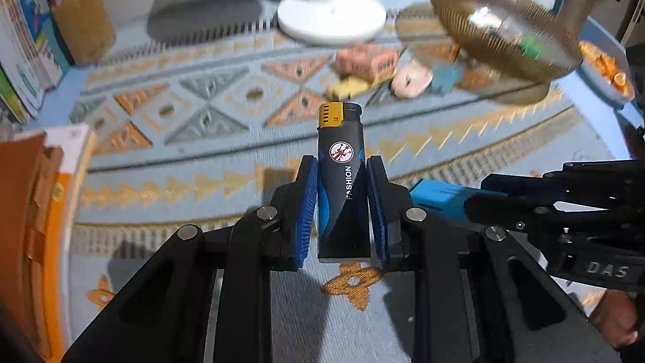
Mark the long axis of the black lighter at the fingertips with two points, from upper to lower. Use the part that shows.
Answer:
x=339, y=102 and x=343, y=261
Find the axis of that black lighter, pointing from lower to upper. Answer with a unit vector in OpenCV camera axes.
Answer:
x=0.01, y=-0.96, z=0.28
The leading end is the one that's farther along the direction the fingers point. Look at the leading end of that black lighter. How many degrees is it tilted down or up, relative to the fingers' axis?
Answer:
Up by 39°
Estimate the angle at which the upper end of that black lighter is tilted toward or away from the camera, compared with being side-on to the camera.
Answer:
Away by 18°
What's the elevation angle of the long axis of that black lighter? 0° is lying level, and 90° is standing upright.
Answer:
10°
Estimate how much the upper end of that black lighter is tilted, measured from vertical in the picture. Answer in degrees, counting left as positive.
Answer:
2
